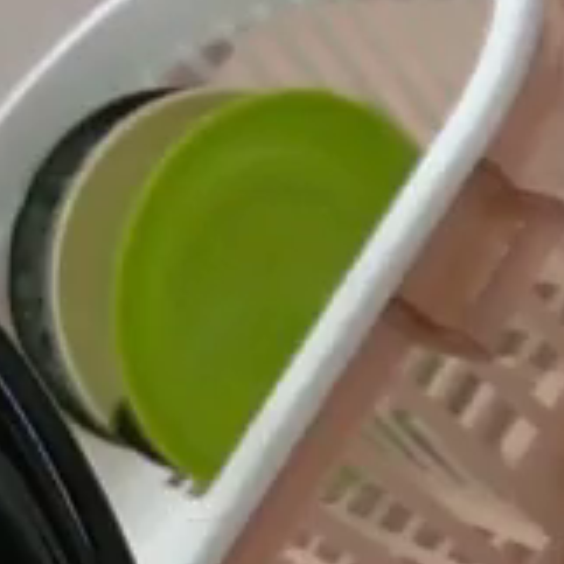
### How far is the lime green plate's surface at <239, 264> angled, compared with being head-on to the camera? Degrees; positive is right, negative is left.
29

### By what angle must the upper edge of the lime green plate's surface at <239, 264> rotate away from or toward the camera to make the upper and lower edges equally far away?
turn it 3° away from the camera

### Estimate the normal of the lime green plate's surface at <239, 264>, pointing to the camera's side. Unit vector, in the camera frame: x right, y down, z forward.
(0.51, 0.06, -0.86)

